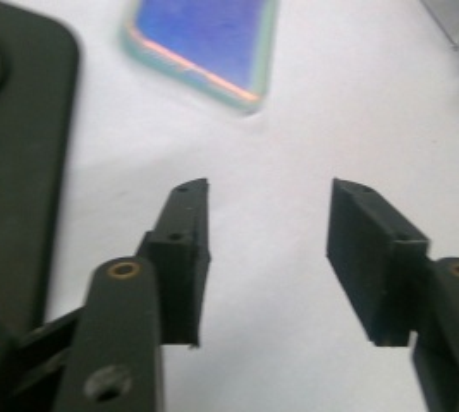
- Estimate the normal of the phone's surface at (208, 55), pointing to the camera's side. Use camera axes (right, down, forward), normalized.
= [0.47, -0.32, -0.82]
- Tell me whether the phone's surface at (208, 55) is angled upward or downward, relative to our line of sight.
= Up
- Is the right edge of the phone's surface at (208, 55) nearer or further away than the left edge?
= Further away
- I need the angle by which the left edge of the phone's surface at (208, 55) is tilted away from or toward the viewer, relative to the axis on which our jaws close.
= Toward by 29 deg
